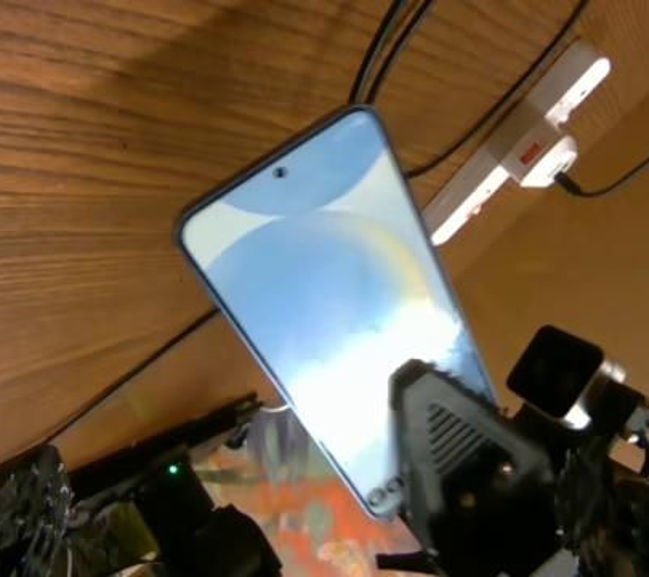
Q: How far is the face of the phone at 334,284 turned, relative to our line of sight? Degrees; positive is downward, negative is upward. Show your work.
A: Normal (right, down, forward): [0.42, 0.30, -0.86]
Result: 19
